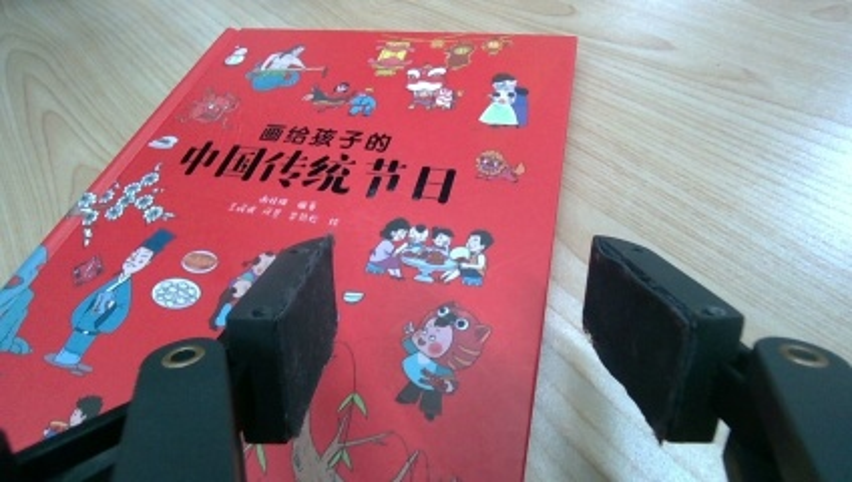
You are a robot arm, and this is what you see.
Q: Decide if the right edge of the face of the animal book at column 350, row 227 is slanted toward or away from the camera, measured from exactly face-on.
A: Toward
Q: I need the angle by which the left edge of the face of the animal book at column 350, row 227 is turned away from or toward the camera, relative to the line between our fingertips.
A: 8 degrees away
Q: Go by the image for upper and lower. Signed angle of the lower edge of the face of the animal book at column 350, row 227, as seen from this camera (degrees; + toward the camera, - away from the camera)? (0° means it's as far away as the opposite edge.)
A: 37
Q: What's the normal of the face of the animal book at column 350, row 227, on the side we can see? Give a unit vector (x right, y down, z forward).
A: (-0.13, -0.56, -0.82)
